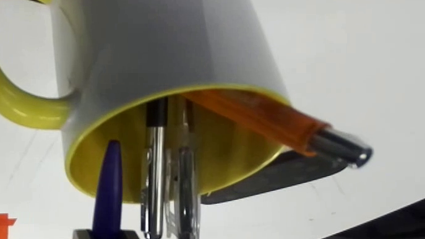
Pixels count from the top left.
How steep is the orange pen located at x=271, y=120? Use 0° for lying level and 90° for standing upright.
50°

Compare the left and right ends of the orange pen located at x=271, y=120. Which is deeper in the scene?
The left end

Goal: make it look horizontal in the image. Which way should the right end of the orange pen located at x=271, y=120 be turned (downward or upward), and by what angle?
Turn it 21° upward

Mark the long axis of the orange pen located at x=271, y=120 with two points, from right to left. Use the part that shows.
x=369, y=159 and x=187, y=87

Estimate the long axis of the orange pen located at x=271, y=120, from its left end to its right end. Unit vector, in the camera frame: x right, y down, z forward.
[0.78, 0.39, -0.48]

